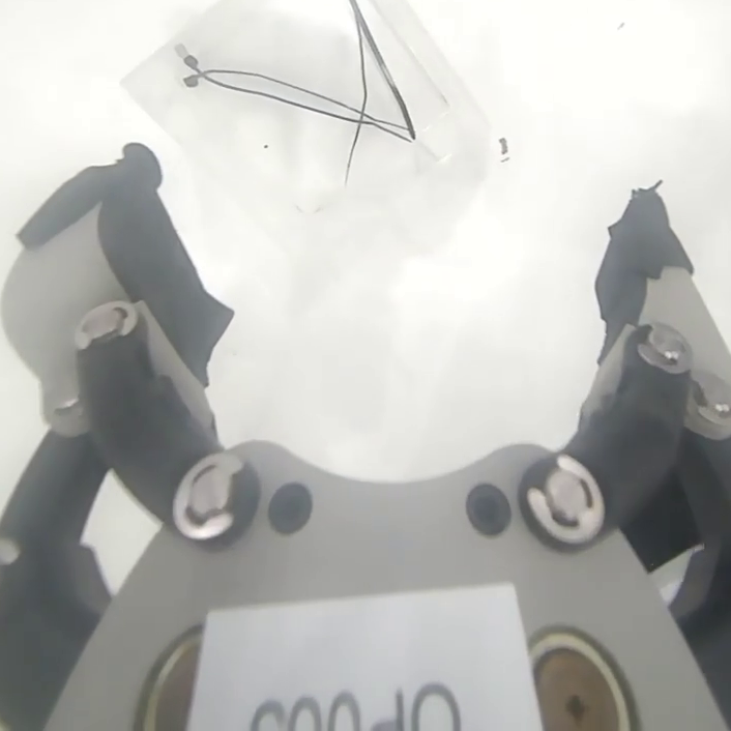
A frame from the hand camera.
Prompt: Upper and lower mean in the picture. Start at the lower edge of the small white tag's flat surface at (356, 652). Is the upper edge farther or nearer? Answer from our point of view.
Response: farther

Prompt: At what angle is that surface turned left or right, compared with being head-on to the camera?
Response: 3 deg left

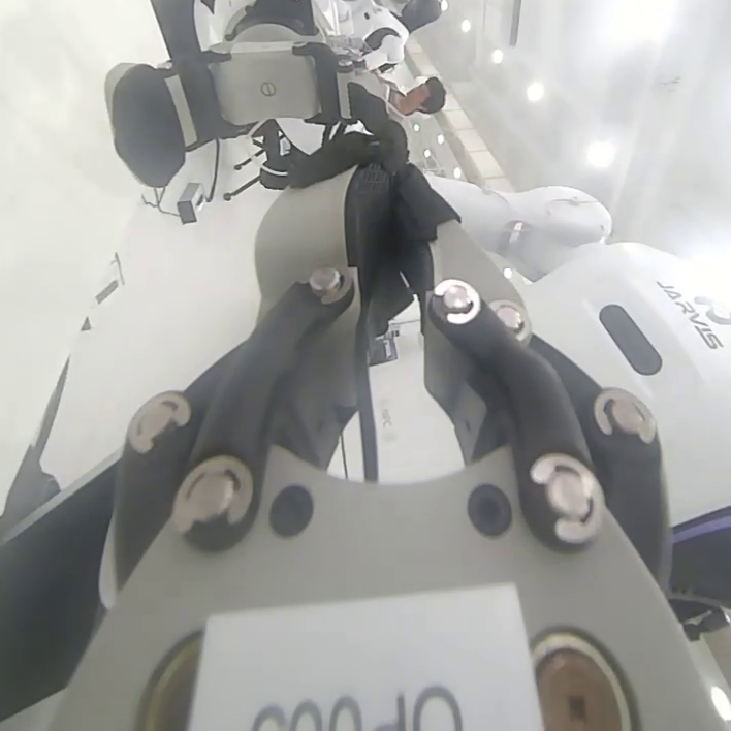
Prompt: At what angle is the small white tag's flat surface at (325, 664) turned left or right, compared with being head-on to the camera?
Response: 8 deg left

